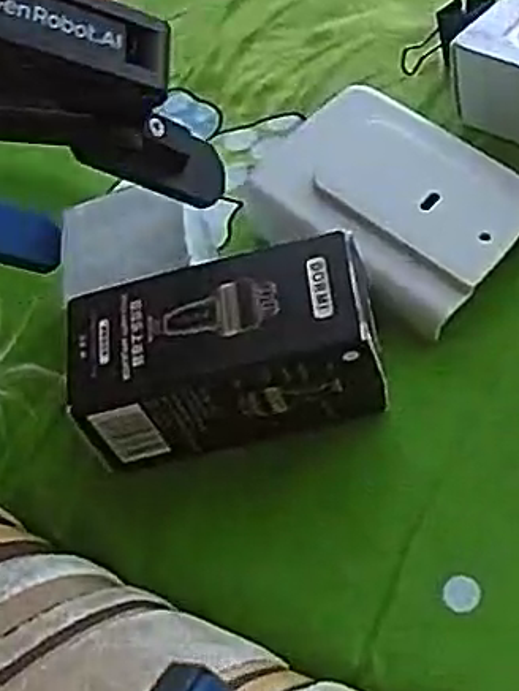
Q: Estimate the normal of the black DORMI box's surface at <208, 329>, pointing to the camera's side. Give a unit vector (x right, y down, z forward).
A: [-0.25, -0.52, -0.81]
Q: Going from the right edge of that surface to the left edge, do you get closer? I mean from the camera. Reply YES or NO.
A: NO
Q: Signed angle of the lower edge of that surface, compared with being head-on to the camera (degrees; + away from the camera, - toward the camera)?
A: -34
